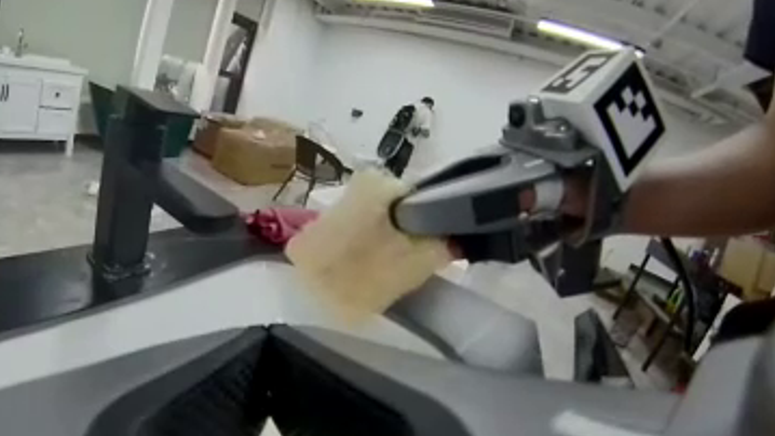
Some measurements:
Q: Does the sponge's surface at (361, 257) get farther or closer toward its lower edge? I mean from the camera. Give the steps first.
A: Normal (right, down, forward): [0.17, 0.17, -0.97]
Result: farther
